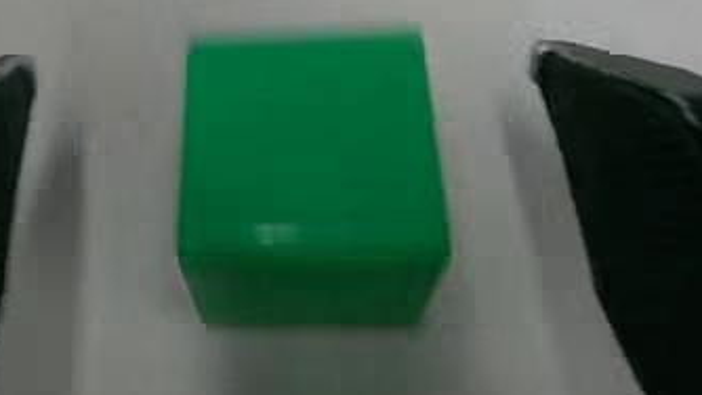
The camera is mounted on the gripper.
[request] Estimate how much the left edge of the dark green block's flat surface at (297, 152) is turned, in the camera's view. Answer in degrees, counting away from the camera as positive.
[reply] 0
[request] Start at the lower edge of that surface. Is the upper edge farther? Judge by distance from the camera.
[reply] Yep
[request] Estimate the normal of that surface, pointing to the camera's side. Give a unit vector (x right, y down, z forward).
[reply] [0.06, -0.35, -0.93]
